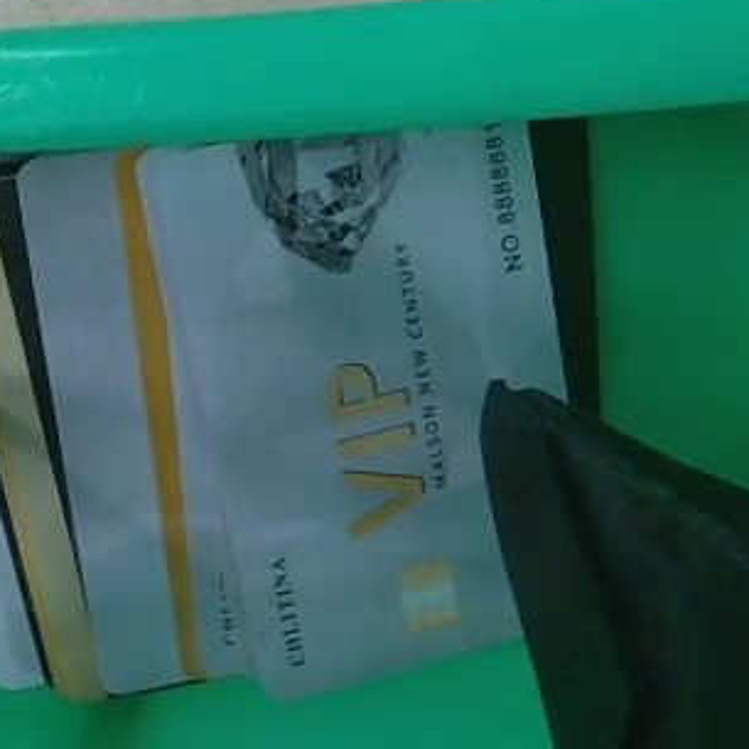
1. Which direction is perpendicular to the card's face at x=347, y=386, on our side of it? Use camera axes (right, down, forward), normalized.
x=0.11, y=0.34, z=-0.93
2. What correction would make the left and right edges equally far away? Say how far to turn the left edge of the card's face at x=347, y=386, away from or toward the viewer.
turn it away from the viewer by 5°
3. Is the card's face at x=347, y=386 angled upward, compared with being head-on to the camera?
no
